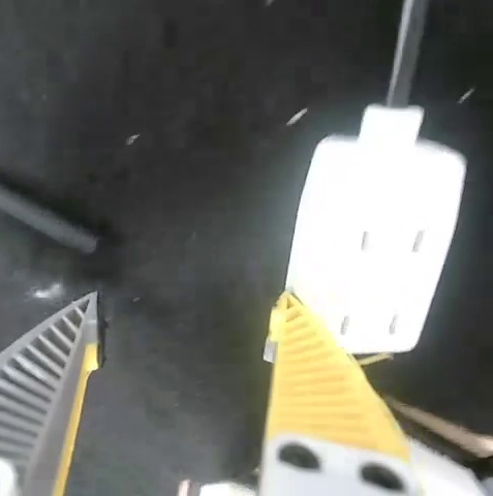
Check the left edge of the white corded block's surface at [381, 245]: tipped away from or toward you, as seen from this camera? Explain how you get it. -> Normal (right, down, forward): [0.13, 0.43, -0.89]
Result: toward
